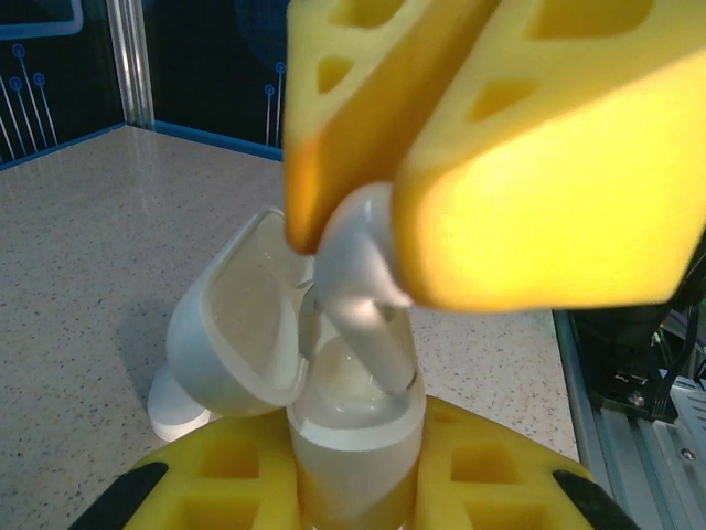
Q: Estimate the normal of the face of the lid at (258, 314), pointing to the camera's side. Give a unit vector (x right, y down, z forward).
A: x=0.78, y=-0.56, z=-0.27
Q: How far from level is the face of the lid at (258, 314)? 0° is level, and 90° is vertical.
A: 44°
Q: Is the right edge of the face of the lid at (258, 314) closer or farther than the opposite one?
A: farther
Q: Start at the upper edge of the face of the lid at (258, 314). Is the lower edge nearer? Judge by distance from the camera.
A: yes
